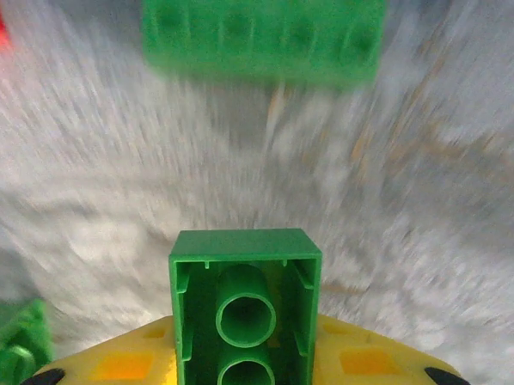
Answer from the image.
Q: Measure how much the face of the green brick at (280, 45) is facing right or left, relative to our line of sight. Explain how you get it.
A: Normal (right, down, forward): (0.17, 0.16, -0.97)
Result: 14 degrees right
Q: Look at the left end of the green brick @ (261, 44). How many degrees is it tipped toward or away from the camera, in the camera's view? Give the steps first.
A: Ends: left (143, 39); right (381, 51)
Axis, right to left (right, down, forward): (-0.99, 0.00, -0.17)
Result: 11 degrees toward
